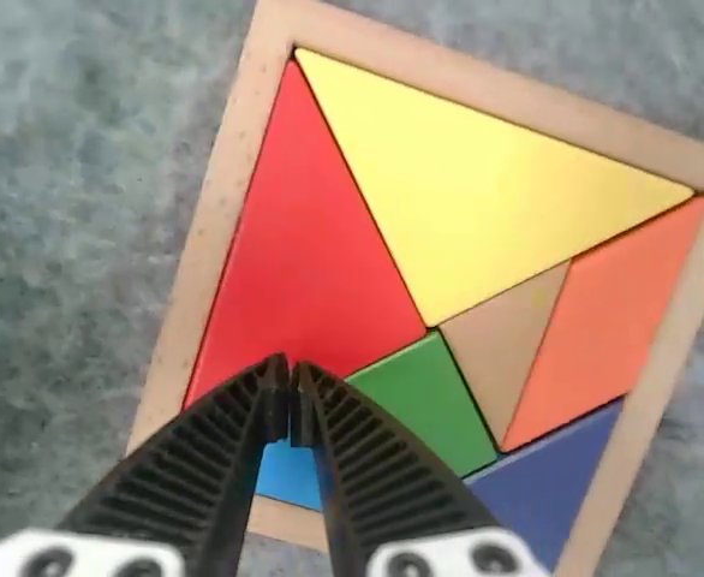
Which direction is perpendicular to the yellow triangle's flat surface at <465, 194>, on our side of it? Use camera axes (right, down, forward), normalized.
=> (0.10, 0.13, -0.99)
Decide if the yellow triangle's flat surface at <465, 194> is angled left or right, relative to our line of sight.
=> Right.
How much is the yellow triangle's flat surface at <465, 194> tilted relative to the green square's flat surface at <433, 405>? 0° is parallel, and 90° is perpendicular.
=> 2 degrees.
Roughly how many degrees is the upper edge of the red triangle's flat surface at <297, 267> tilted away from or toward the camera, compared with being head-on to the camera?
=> Toward the camera by 7 degrees.
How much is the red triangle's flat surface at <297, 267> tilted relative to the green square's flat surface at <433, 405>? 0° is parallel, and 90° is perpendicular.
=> 1 degree.
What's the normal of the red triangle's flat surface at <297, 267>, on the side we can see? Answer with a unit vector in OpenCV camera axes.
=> (0.05, 0.16, -0.99)
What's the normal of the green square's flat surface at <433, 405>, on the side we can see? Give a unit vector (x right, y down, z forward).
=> (0.07, 0.16, -0.99)
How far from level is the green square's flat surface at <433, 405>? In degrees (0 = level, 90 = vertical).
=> 3 degrees.
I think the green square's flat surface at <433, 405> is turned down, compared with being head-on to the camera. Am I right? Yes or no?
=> Yes.
